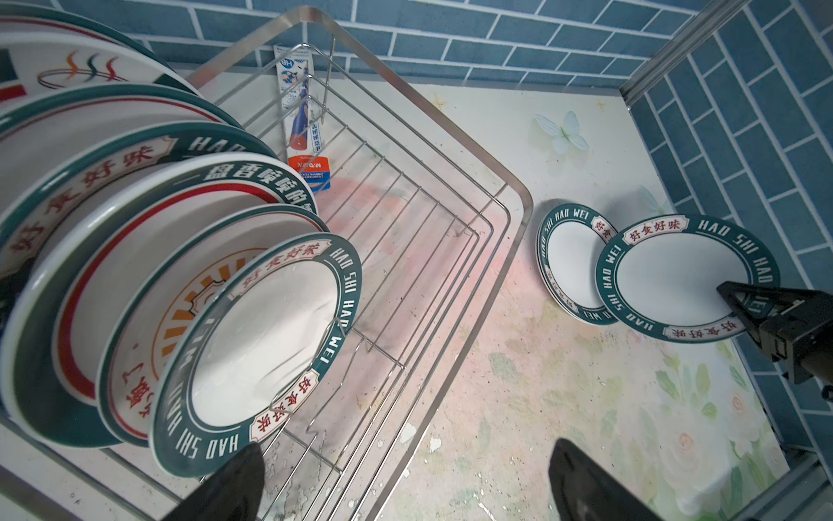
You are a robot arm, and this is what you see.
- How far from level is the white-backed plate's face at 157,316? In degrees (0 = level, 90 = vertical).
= 60°.
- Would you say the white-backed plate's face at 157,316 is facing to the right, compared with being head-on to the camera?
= Yes.
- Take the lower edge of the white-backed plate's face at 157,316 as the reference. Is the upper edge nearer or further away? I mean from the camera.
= Nearer.
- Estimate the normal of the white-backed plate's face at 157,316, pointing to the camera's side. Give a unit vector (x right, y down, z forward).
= x=0.87, y=0.32, z=-0.37
